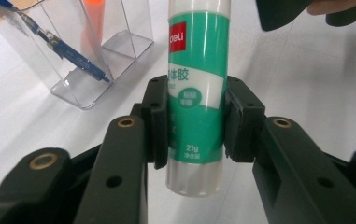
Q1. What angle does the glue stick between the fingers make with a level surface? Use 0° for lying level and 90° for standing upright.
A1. 42 degrees

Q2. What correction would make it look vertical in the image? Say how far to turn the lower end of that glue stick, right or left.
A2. turn it right by 2 degrees

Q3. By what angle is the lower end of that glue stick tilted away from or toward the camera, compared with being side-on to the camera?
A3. away by 4 degrees

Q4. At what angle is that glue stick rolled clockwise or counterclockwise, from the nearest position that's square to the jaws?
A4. clockwise by 1 degree

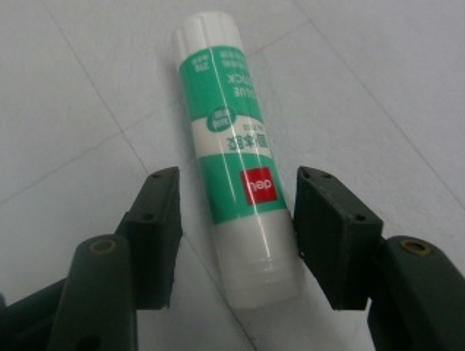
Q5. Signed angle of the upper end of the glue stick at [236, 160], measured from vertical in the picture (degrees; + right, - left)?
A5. -13

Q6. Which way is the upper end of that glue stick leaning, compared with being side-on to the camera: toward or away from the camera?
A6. away

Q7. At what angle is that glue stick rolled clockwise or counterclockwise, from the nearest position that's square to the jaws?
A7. counterclockwise by 14 degrees

